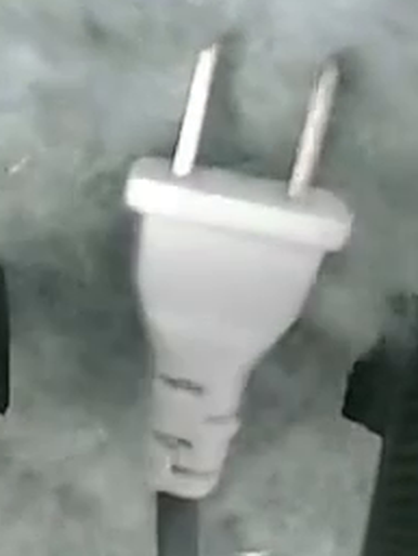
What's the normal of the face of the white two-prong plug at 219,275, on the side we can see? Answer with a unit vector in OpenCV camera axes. (0.03, 0.52, -0.85)
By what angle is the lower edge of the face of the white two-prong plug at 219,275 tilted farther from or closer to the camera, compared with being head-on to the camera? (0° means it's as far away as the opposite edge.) Farther by 31°.
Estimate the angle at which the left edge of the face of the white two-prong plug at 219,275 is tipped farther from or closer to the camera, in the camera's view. Closer by 3°.
